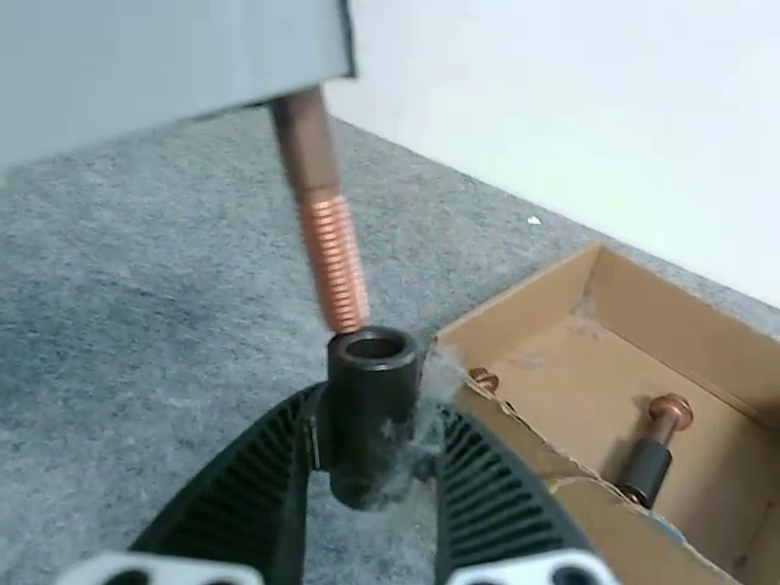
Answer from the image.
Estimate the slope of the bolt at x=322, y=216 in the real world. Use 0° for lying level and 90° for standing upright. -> 62 degrees
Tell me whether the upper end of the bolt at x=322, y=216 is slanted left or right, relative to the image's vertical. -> Left
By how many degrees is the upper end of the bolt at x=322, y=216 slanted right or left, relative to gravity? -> 17 degrees left
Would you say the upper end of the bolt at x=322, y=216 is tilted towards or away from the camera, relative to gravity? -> Away
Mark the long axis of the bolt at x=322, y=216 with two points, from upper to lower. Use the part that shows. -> x=298, y=91 and x=345, y=332
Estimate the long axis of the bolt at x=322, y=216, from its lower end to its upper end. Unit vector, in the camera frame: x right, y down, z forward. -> (-0.16, -0.95, -0.27)
